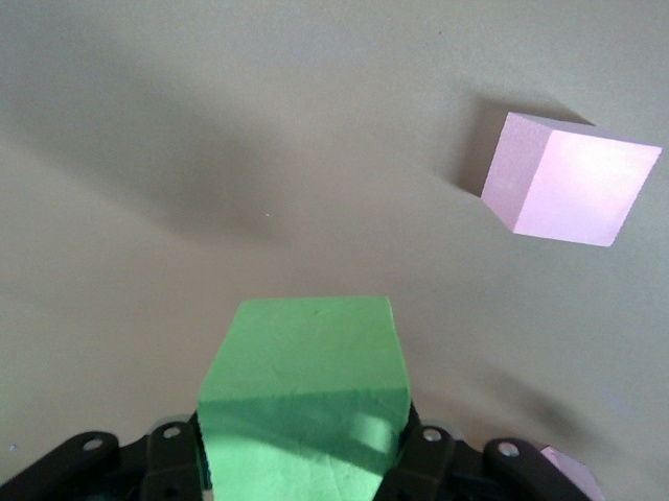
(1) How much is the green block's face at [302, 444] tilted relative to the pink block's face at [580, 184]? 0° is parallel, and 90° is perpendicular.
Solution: 11°
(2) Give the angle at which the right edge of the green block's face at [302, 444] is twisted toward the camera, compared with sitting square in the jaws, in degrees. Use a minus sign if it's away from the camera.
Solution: -3
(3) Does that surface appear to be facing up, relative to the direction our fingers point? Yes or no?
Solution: no
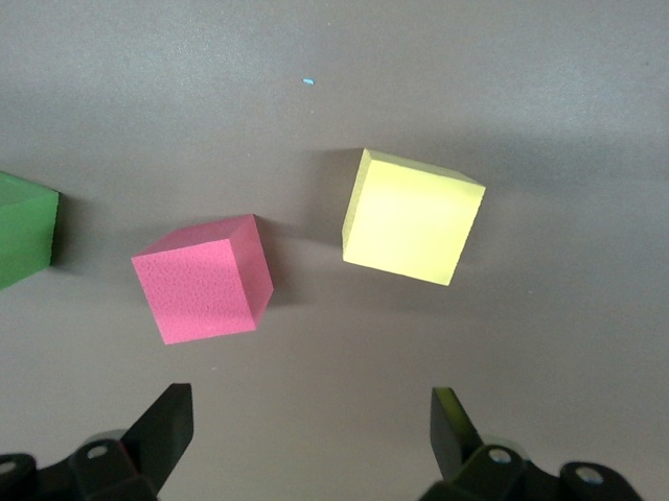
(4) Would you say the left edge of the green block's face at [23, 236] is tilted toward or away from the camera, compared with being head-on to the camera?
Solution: toward
